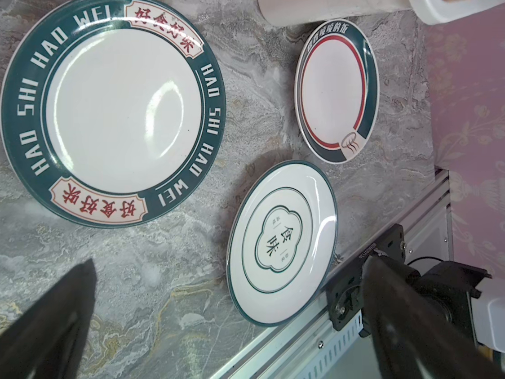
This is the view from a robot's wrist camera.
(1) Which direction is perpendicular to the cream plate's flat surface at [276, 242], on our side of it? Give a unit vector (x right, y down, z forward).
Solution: [0.62, 0.22, -0.75]
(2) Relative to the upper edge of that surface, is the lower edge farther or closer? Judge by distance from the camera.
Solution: Farther
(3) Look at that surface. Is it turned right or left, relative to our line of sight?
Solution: Right
